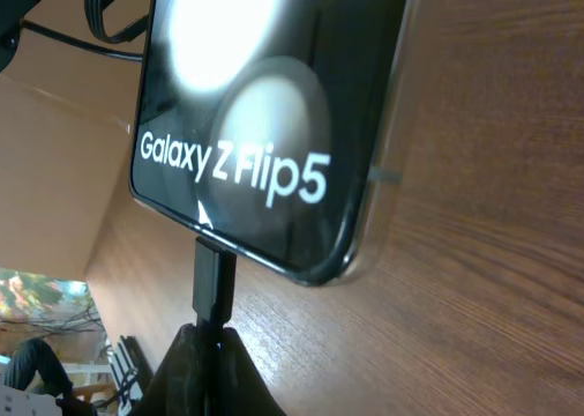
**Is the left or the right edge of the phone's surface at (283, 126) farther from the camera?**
Left

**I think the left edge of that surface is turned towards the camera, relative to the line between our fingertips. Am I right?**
No

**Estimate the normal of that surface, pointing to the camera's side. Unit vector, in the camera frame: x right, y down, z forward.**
(-0.63, -0.06, -0.78)

